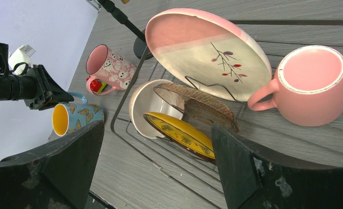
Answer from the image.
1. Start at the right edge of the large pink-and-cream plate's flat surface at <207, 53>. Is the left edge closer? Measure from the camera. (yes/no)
no
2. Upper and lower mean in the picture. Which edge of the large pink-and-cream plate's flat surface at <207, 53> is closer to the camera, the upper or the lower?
upper
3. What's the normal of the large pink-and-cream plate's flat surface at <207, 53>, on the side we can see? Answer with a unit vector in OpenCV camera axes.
x=-0.50, y=0.84, z=-0.22
